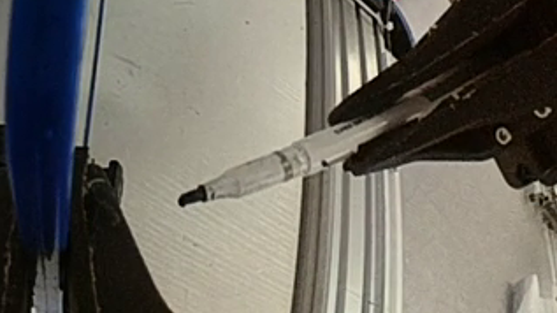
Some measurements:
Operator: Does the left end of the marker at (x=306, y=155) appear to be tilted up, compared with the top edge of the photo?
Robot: No
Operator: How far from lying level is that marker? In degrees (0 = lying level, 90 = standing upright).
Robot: 30°
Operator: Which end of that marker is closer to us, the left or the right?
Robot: The left end
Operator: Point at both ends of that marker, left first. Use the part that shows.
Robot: (x=178, y=202) and (x=431, y=98)
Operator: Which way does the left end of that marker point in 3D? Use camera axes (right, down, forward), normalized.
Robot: x=-0.85, y=0.31, z=-0.43
